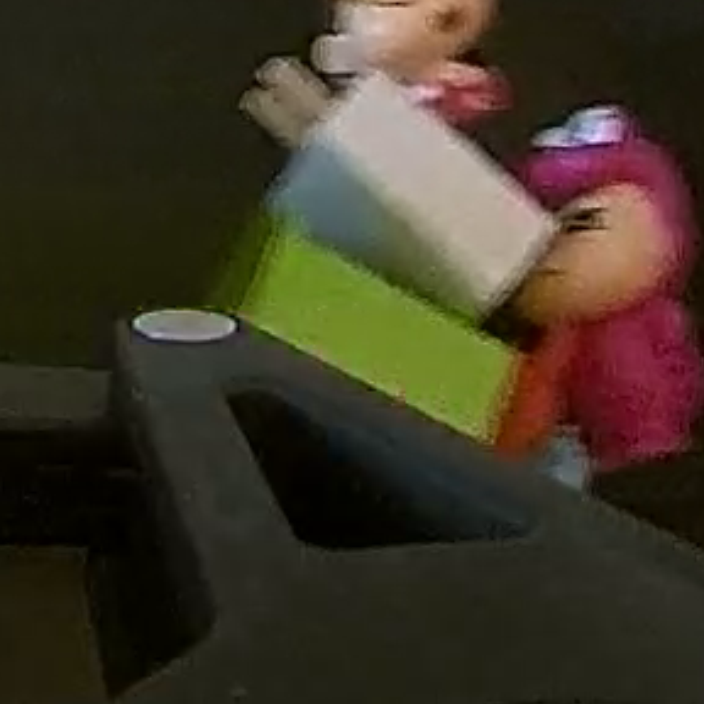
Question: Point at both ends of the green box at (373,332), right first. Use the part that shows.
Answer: (510,404) and (234,260)

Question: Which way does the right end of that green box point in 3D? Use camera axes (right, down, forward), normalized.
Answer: [0.85, 0.44, 0.27]

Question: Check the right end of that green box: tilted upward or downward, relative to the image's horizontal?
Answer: down

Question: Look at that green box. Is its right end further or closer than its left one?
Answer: further

